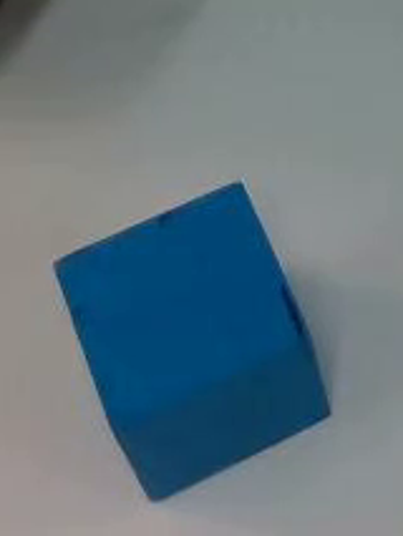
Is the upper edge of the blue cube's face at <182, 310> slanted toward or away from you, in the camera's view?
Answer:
away
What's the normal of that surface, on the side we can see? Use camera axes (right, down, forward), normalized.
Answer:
[-0.18, -0.49, -0.85]
